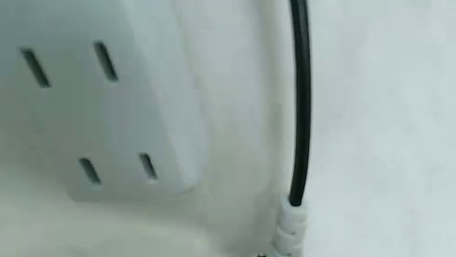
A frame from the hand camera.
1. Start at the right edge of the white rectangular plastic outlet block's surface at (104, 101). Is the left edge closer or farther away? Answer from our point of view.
farther away
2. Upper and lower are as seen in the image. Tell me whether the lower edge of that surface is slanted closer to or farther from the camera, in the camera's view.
farther
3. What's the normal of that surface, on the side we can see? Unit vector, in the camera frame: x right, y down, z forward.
[-0.12, 0.52, -0.85]
